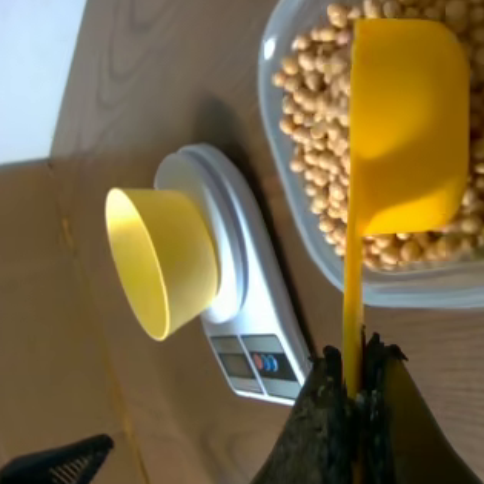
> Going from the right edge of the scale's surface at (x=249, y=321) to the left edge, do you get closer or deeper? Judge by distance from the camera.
deeper
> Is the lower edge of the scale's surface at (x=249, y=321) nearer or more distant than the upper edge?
more distant
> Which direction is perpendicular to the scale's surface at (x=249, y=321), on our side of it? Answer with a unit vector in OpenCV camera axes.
(-0.82, 0.37, -0.43)
